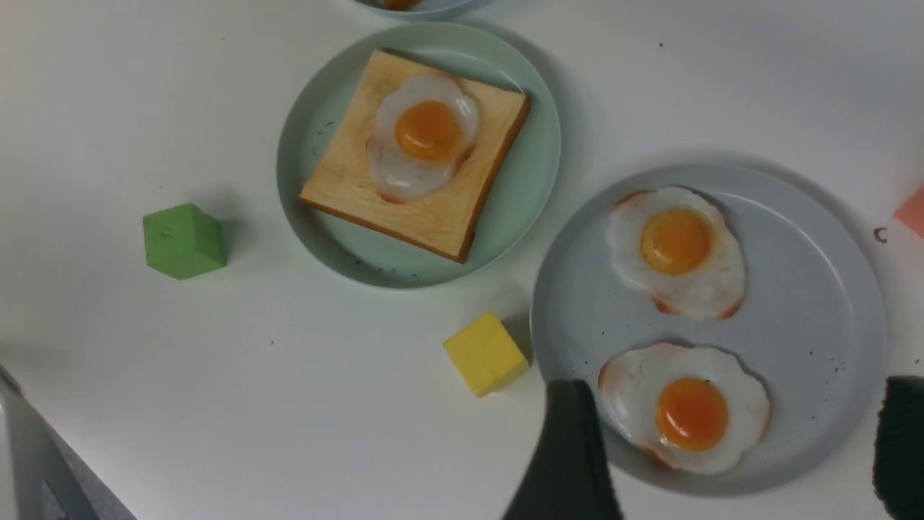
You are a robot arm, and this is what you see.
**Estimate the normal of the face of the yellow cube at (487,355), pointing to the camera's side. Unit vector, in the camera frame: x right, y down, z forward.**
x=-0.18, y=-0.27, z=-0.95

